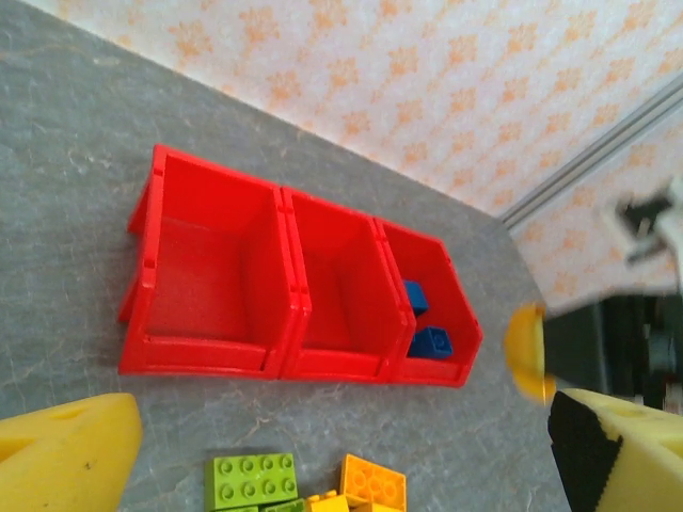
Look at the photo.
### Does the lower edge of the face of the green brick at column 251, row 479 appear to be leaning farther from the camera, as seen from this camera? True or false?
false

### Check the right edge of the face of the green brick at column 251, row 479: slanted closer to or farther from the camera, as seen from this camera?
farther from the camera

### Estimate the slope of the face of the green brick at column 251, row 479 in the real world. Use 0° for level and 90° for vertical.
1 degree

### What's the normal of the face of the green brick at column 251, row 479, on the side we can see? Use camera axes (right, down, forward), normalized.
[0.56, -0.58, -0.59]

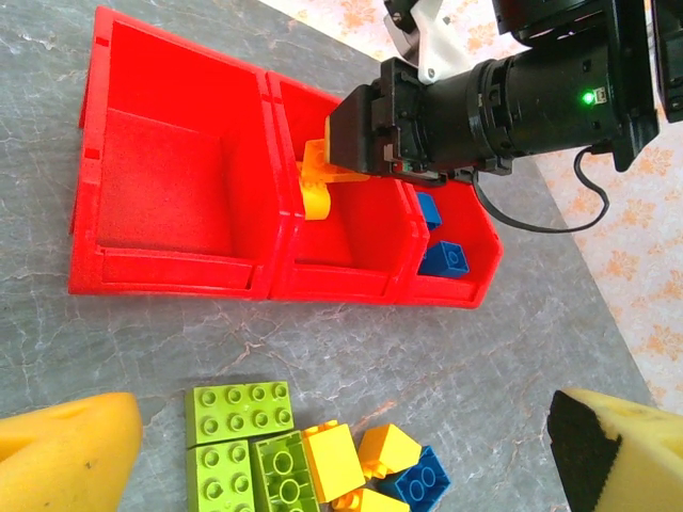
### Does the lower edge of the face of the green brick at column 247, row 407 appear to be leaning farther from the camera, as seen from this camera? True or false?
false

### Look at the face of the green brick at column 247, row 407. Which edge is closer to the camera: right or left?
the left edge

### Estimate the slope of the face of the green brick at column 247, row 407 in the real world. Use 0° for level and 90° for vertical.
1 degree

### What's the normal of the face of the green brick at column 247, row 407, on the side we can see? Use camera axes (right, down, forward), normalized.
[0.55, -0.48, -0.68]

